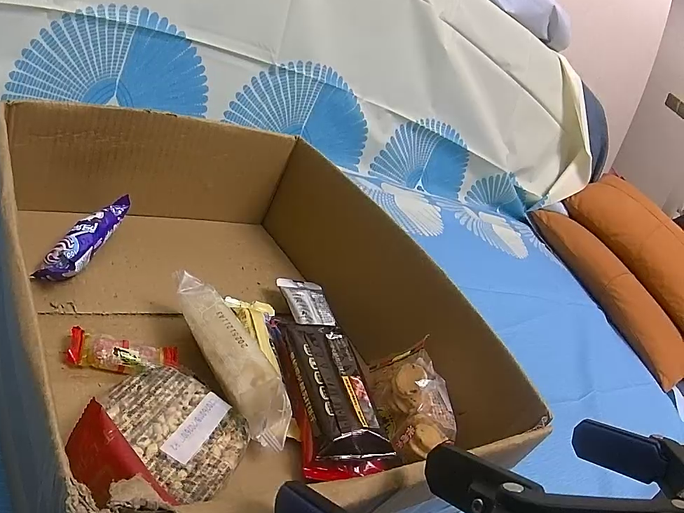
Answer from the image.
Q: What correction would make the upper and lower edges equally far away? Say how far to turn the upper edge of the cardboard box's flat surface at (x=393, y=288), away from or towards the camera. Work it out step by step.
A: Normal (right, down, forward): (-0.73, -0.07, -0.68)
Result: Turn it 3 degrees towards the camera.
